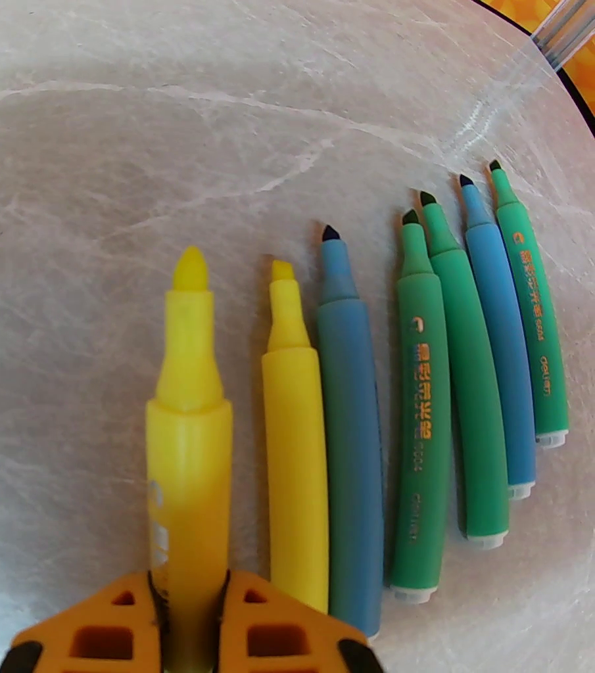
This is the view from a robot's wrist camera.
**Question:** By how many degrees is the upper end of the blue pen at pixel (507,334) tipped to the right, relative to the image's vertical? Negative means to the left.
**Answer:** -10

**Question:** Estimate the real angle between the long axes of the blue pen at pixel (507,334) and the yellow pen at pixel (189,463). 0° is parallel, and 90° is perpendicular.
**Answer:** 12°

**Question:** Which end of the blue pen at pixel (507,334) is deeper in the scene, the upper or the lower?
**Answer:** Upper

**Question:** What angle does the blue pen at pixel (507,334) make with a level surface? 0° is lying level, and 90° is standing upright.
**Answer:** 2°

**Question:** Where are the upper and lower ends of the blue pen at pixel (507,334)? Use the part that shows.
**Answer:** (461,175) and (520,499)

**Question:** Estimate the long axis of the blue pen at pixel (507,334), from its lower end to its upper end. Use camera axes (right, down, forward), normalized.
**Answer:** x=-0.09, y=-0.96, z=0.26

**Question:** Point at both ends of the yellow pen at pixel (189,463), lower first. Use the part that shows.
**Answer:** (187,672) and (189,246)

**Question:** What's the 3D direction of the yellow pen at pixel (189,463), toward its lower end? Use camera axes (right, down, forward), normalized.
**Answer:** x=0.01, y=1.00, z=-0.07

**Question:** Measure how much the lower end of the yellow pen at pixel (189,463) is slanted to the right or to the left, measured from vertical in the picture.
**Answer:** 0°

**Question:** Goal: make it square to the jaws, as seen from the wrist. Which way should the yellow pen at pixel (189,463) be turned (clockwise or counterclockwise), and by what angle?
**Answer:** Turn it CCW by 1°

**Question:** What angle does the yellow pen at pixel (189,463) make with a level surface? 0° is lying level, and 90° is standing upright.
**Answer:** 10°

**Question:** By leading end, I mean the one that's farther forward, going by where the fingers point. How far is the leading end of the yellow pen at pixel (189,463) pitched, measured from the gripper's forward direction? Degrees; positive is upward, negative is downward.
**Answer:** 62

